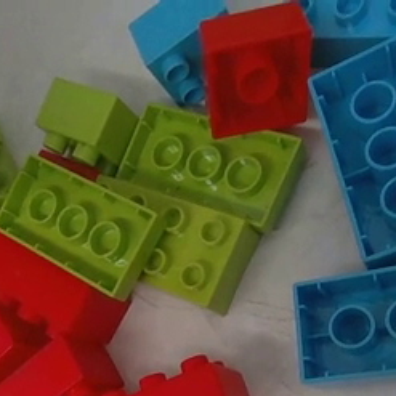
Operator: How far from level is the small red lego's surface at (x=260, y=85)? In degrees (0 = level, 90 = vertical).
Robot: 63 deg
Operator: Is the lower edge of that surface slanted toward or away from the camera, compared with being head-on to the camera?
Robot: Away
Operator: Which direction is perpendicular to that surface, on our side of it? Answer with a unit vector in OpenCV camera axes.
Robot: [0.06, 0.60, -0.79]
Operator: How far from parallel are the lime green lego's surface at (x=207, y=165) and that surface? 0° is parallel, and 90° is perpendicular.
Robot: 59 deg
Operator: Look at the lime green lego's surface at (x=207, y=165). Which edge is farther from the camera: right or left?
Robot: Left
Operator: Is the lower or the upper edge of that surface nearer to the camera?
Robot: Lower
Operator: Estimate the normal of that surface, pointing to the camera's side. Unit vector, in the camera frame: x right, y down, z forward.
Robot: [-0.41, -0.26, -0.88]
